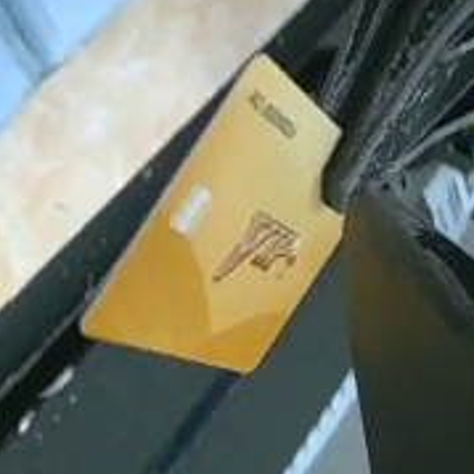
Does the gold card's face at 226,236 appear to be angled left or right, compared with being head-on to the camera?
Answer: right
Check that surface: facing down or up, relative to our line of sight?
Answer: down
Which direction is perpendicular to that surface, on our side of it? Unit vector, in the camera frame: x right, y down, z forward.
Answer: [0.78, 0.46, -0.43]
